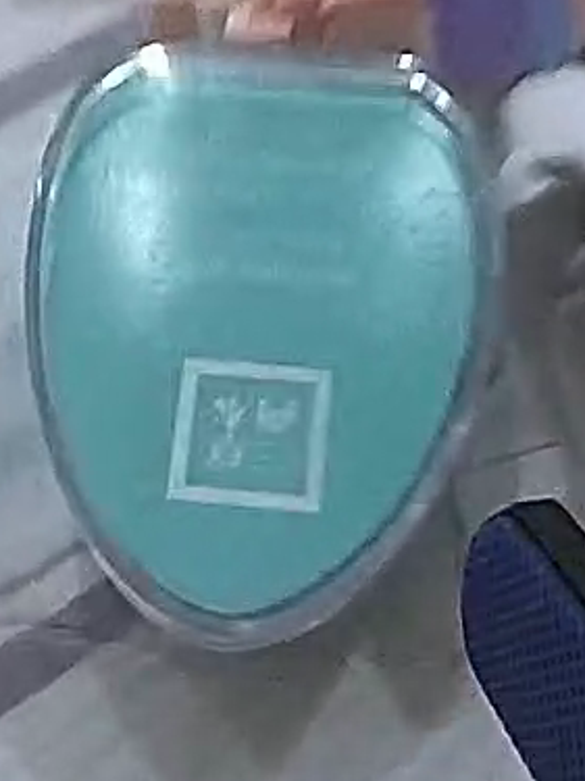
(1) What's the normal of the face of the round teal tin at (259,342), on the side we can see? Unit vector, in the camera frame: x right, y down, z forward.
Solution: (0.06, -0.35, -0.93)
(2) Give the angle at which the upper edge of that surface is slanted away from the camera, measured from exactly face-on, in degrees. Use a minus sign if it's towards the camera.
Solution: 23
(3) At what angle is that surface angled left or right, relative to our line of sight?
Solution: right by 2°
